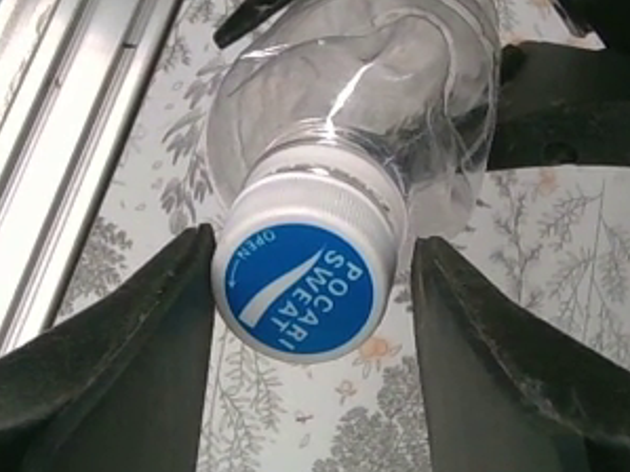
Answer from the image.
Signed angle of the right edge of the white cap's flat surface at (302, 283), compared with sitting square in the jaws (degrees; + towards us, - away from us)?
5
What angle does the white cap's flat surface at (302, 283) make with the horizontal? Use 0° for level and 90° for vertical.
42°
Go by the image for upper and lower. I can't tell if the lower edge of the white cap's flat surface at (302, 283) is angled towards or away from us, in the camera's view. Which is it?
away
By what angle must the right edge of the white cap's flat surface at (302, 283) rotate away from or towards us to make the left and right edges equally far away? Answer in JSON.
{"turn": "away", "degrees": 8}
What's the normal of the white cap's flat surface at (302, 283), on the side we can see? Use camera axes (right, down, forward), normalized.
x=-0.10, y=0.45, z=-0.89
